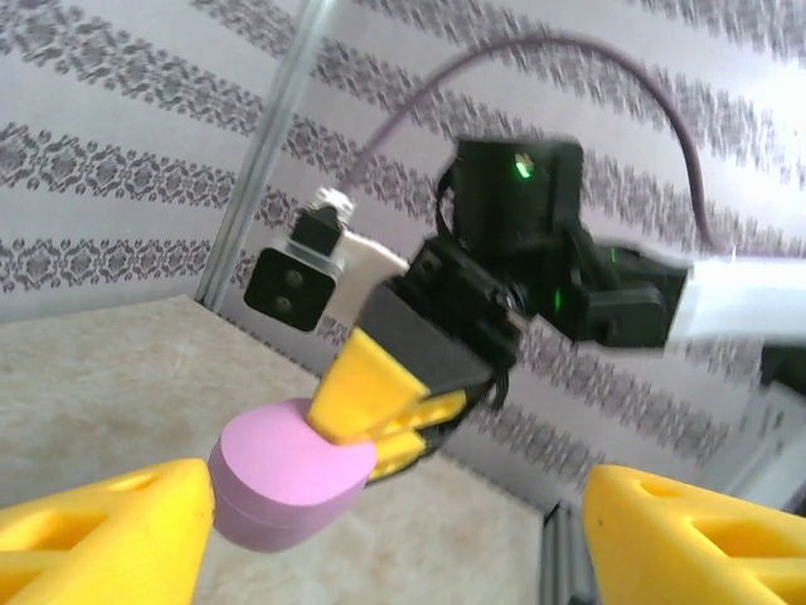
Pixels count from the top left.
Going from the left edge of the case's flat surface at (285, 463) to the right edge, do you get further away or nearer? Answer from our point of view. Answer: further away
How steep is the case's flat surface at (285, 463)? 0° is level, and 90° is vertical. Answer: 7°
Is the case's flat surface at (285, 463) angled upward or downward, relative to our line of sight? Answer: up
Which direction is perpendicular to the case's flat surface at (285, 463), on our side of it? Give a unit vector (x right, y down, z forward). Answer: x=0.47, y=-0.81, z=-0.34
